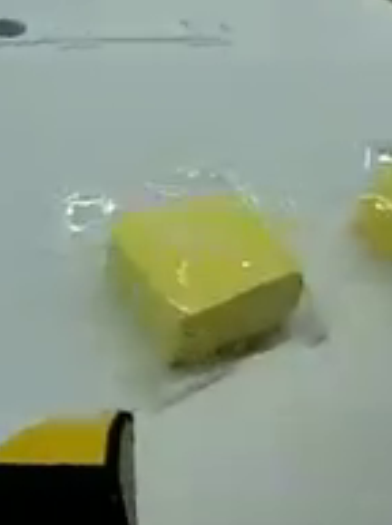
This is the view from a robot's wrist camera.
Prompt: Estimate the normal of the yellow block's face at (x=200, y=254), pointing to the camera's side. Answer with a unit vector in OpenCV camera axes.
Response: x=0.17, y=-0.69, z=-0.70

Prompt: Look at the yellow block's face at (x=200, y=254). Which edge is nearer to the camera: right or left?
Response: left

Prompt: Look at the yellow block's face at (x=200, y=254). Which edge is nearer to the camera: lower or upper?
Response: lower

